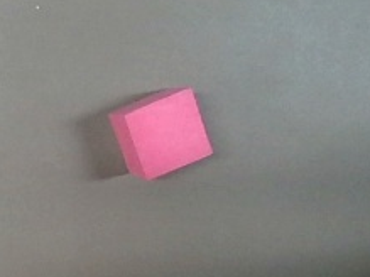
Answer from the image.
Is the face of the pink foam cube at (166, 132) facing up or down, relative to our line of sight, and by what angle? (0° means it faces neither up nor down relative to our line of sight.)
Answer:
Down by 3°
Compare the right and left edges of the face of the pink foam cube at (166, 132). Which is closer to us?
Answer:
Left
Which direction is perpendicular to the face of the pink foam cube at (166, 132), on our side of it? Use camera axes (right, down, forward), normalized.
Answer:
[0.29, 0.06, -0.96]
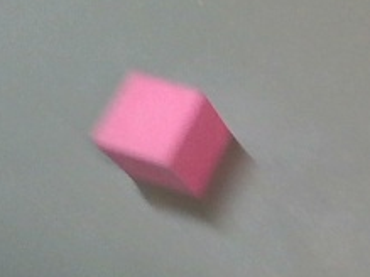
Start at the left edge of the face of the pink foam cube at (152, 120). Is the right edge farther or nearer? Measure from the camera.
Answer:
Nearer
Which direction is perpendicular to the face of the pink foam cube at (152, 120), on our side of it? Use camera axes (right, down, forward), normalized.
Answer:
[-0.39, -0.47, -0.80]
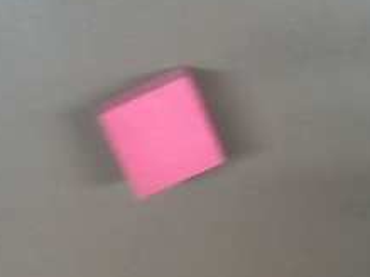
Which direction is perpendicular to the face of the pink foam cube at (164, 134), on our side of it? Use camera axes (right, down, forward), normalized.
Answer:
[0.00, 0.20, -0.98]
